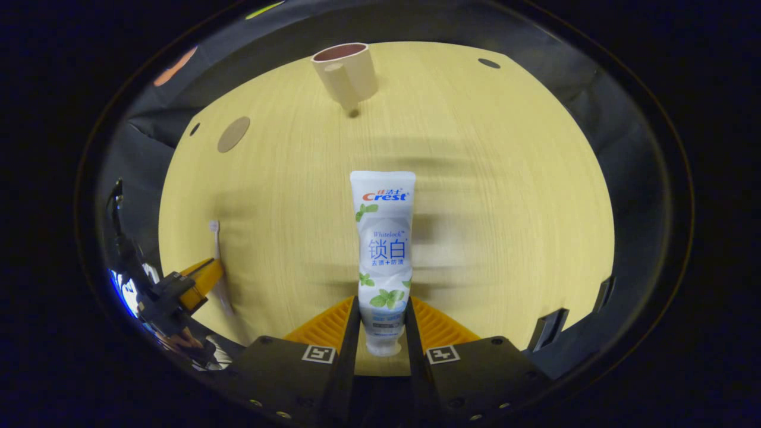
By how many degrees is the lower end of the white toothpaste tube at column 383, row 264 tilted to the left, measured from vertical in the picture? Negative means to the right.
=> 0
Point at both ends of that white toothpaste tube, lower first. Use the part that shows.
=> column 382, row 356 and column 382, row 170
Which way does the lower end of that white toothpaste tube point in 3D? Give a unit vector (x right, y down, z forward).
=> [0.00, 1.00, -0.04]
